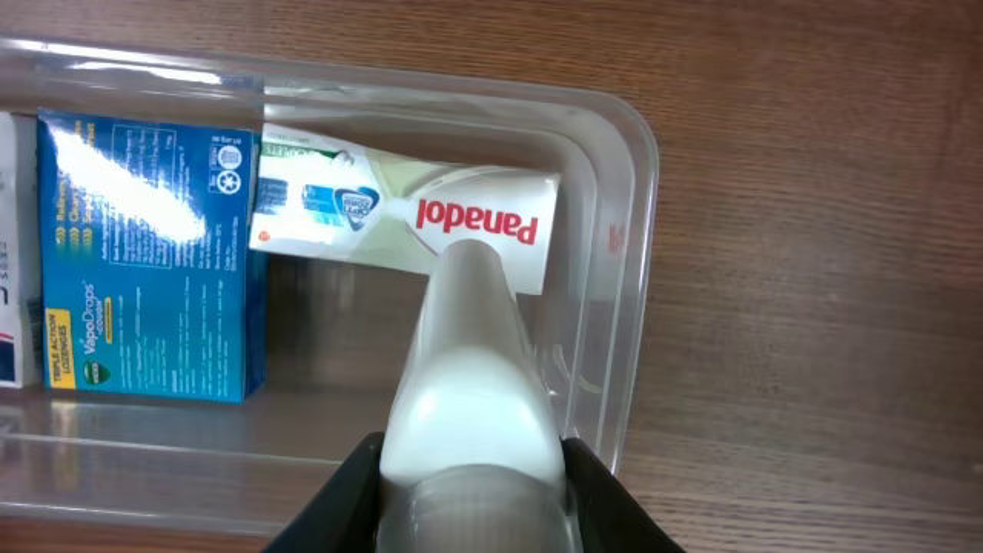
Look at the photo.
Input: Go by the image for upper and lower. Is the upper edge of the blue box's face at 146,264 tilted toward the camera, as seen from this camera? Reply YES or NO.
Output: YES
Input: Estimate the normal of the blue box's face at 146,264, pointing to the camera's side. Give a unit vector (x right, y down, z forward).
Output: (0.06, 0.14, -0.99)
